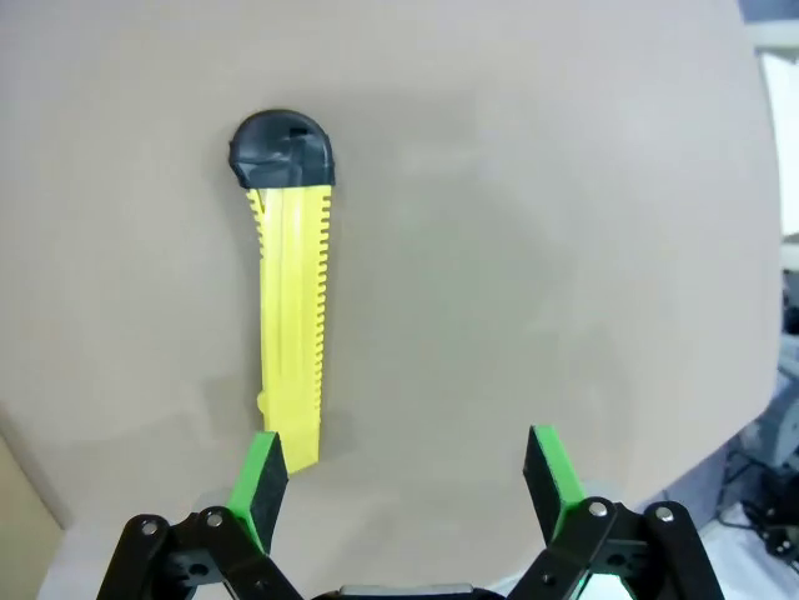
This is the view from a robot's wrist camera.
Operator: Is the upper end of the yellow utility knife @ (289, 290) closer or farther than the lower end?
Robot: closer
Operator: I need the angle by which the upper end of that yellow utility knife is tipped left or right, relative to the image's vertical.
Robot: 0°
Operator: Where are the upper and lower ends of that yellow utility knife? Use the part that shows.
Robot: (294, 110) and (296, 471)
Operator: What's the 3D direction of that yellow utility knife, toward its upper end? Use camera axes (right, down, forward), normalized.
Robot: [0.06, -0.96, -0.26]
